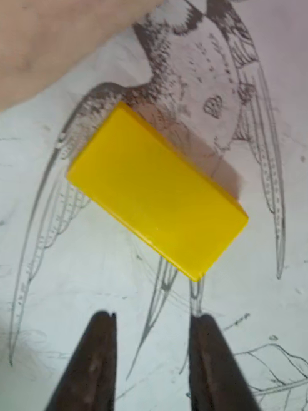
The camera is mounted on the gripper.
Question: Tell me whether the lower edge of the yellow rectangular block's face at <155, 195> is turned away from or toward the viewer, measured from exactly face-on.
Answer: Away

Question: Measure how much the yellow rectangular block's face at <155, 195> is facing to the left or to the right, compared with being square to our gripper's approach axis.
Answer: Right by 4°

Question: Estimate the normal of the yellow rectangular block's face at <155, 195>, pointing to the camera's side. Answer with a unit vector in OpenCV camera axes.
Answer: [0.06, 0.35, -0.93]

